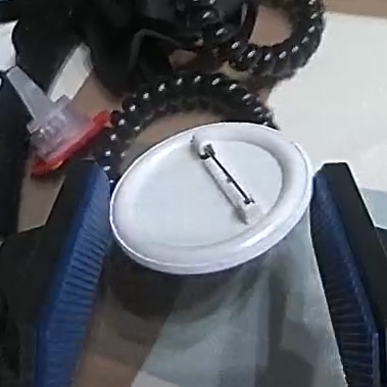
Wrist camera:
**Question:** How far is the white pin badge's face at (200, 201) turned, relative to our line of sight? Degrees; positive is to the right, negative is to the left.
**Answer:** -12

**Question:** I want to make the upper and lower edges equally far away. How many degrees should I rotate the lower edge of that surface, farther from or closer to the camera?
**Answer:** Turn it 35° farther from the camera

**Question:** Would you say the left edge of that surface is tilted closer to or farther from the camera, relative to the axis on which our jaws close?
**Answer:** Farther from the camera

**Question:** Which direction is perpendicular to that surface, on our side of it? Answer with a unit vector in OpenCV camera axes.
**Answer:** (-0.19, -0.57, -0.80)

